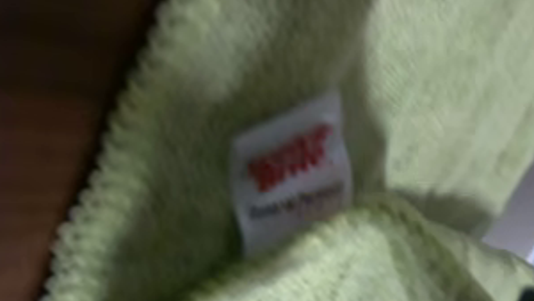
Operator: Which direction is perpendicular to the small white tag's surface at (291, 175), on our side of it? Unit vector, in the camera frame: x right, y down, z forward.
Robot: [0.61, 0.38, -0.70]
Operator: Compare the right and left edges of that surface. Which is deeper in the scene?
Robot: right
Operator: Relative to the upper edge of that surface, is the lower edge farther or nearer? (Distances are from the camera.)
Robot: farther
